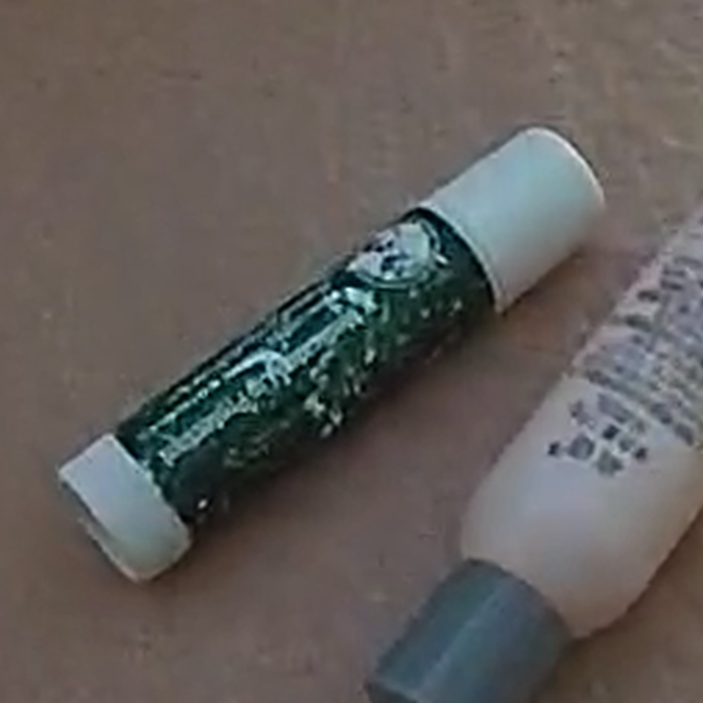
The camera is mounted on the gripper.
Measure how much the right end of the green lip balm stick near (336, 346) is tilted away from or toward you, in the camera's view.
17° away from me
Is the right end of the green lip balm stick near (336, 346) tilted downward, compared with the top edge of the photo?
No
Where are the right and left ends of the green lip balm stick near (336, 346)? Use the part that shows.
(584, 160) and (91, 536)
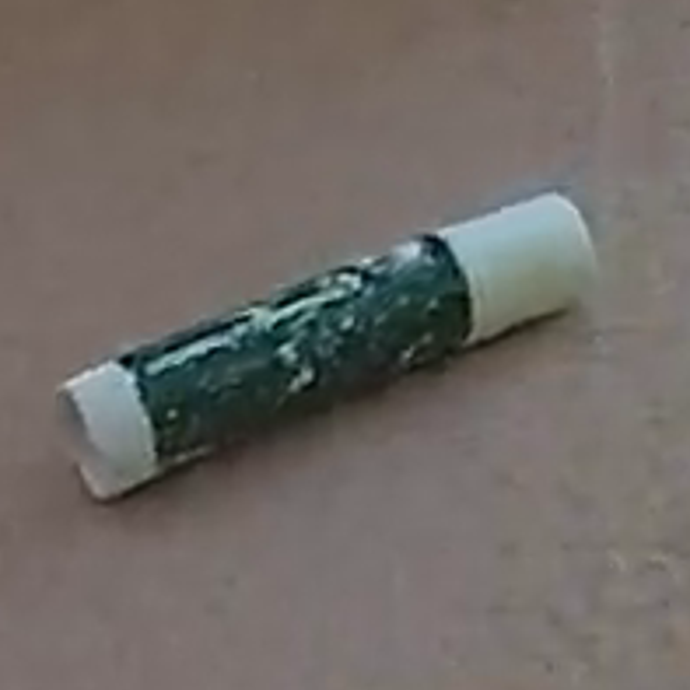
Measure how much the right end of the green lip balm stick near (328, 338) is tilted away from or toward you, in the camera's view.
22° away from me
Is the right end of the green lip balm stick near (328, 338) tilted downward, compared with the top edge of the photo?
No
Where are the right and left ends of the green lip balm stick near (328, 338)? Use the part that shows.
(591, 239) and (71, 449)
